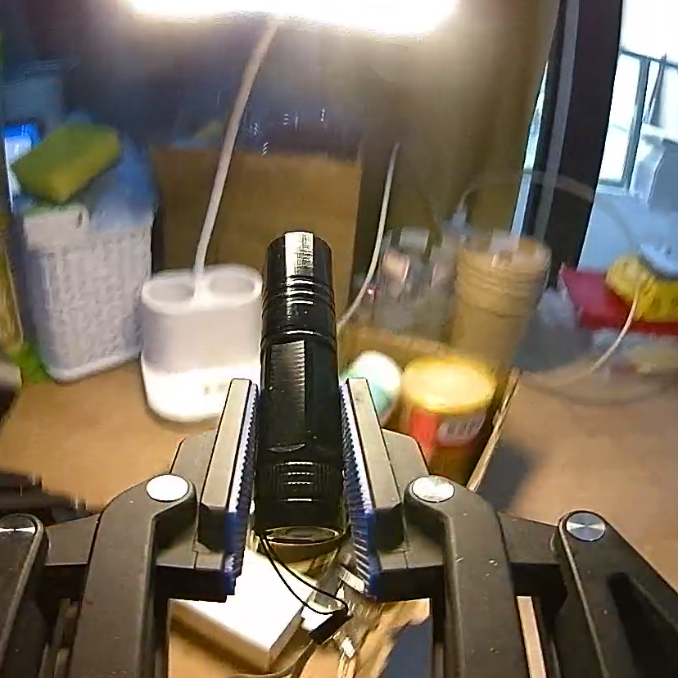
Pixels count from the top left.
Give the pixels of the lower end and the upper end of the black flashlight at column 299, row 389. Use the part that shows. column 298, row 544 and column 299, row 232
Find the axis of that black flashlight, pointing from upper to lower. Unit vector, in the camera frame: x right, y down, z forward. x=0.05, y=0.85, z=-0.53
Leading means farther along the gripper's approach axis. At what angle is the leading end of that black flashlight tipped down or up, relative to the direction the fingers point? 34° up
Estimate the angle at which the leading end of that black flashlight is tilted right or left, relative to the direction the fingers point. 0°
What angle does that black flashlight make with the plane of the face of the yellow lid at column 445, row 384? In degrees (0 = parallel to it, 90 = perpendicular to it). 25°
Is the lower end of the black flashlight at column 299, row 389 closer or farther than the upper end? closer
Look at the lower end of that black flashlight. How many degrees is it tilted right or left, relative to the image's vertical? 0°
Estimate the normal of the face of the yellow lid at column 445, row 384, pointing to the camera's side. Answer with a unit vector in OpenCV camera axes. x=0.01, y=-0.84, z=-0.55
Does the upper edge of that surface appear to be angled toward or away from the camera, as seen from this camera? away from the camera
